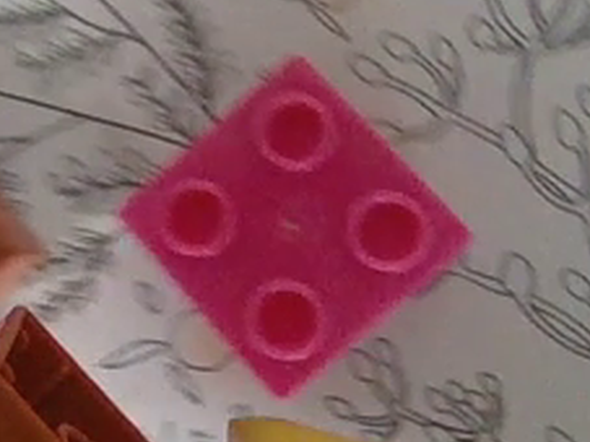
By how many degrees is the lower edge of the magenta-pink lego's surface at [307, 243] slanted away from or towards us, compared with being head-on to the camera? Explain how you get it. Normal (right, down, forward): [0.03, -0.03, -1.00]
Result: 1° towards us
